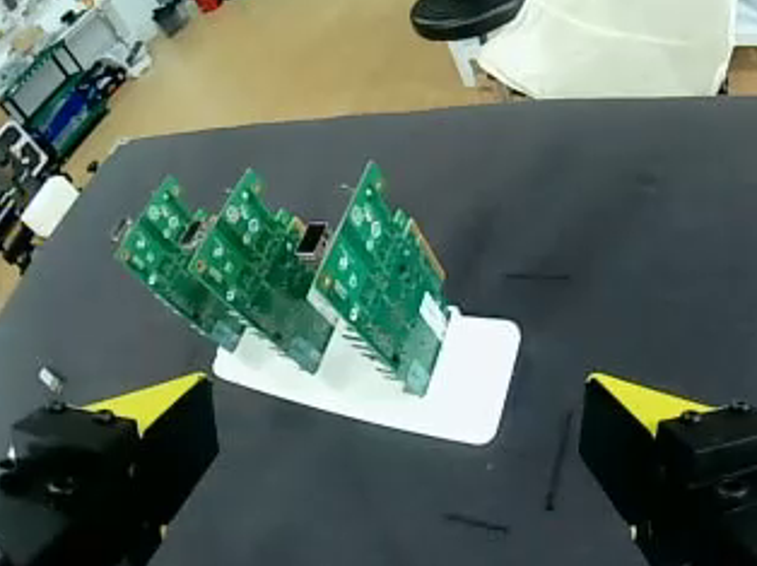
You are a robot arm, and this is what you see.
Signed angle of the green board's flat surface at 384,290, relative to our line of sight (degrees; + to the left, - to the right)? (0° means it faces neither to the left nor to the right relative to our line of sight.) -58
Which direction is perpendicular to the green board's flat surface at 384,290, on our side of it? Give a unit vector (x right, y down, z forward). (0.84, 0.11, -0.53)
